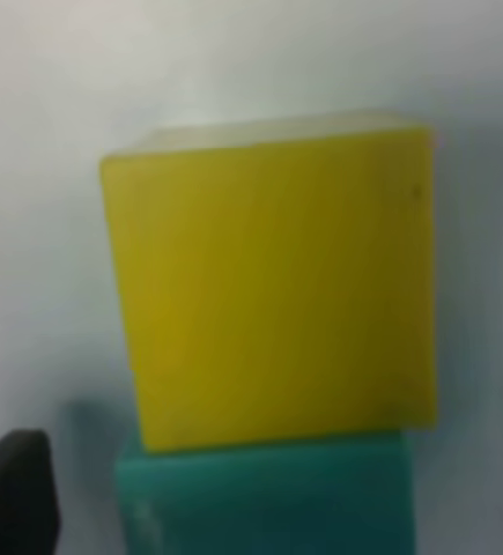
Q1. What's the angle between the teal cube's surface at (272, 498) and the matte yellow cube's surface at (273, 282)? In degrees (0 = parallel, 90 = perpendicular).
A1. 3 degrees

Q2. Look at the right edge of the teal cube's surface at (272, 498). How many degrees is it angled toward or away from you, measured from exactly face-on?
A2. away by 3 degrees

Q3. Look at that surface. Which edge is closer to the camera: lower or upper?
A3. upper

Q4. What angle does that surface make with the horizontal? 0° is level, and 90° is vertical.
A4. 2 degrees

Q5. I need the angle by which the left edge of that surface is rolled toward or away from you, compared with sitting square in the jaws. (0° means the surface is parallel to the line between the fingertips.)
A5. toward by 1 degree

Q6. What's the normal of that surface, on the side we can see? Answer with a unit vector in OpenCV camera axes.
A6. x=0.02, y=0.21, z=-0.98

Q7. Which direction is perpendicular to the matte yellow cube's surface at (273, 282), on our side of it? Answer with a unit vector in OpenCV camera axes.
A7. x=0.03, y=0.26, z=-0.96

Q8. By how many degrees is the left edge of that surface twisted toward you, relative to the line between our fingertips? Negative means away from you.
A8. 2

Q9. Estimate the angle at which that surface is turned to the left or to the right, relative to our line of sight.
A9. right by 4 degrees

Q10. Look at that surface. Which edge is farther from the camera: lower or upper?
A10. lower

